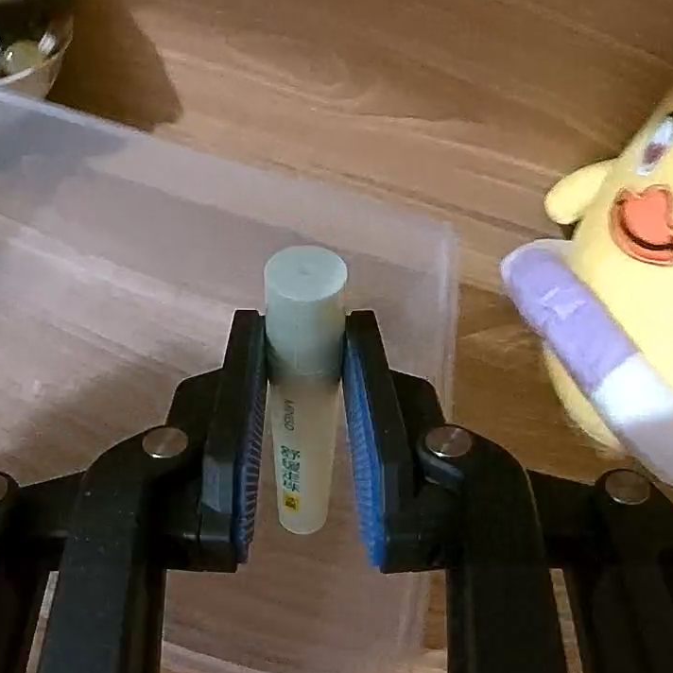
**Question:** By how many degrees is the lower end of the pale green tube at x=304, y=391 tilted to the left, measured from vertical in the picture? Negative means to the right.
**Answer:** 1

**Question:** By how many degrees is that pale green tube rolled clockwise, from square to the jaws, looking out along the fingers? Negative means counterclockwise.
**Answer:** 0

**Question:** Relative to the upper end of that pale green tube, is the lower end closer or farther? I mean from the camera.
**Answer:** Farther

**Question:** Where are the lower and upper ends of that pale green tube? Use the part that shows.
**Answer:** x=302, y=535 and x=306, y=245

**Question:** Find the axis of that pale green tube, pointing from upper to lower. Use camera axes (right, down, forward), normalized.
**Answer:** x=-0.04, y=0.73, z=0.68

